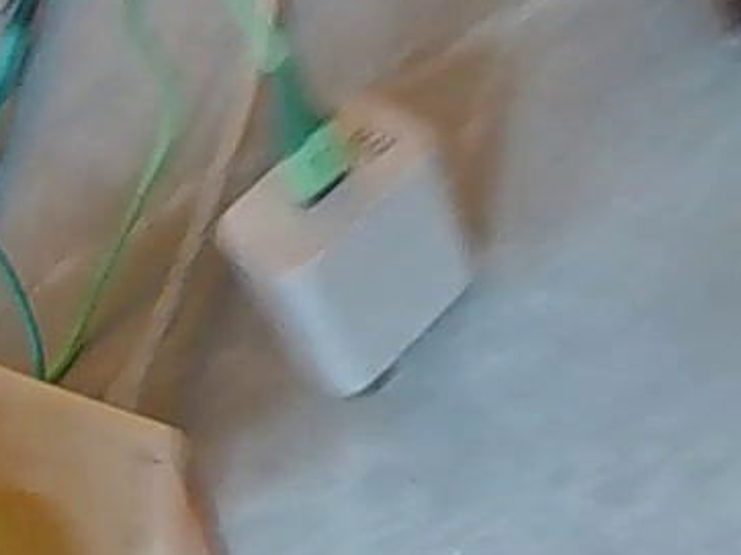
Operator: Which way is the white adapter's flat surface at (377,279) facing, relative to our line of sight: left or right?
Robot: right
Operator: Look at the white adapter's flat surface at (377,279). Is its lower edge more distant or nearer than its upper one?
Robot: more distant
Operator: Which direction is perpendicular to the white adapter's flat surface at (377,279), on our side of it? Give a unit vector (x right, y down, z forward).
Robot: (0.60, 0.52, -0.61)
